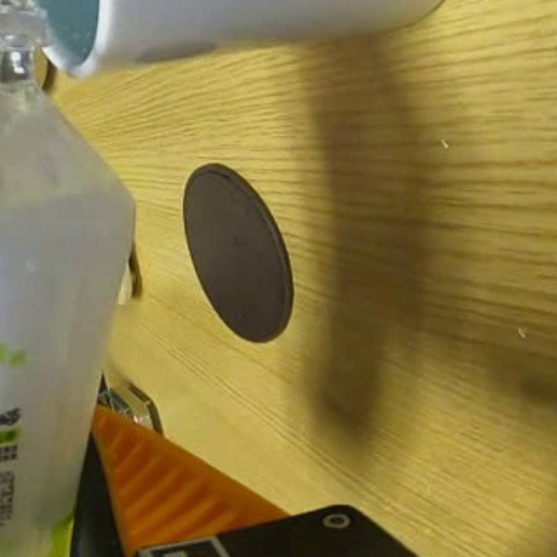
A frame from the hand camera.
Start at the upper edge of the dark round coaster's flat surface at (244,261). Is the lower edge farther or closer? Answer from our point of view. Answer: farther
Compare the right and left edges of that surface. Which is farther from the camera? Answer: the left edge
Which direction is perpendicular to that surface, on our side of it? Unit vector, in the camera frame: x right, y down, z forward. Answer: x=-0.77, y=0.33, z=-0.55
